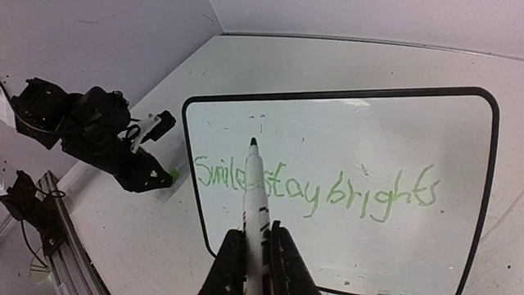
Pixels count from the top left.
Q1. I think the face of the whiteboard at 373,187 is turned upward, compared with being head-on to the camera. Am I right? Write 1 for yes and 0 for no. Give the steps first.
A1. Normal (right, down, forward): [-0.49, 0.35, -0.80]
Result: 0

